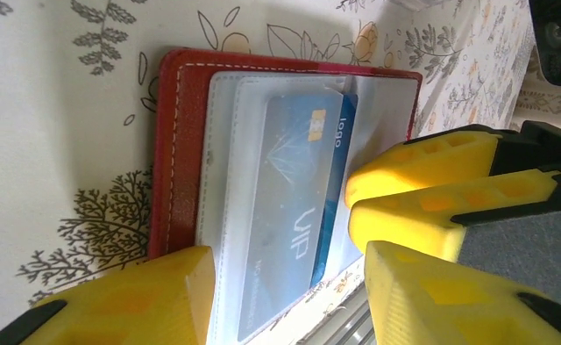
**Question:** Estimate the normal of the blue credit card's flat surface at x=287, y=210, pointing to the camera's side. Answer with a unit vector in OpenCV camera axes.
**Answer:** x=0.74, y=0.33, z=-0.59

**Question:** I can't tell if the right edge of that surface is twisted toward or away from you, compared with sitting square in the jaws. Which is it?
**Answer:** Away.

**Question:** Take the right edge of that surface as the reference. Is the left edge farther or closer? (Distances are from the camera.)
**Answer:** Closer.

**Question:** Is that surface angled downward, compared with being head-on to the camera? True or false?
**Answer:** True.

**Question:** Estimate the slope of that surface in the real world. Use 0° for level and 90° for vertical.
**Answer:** 0 deg.

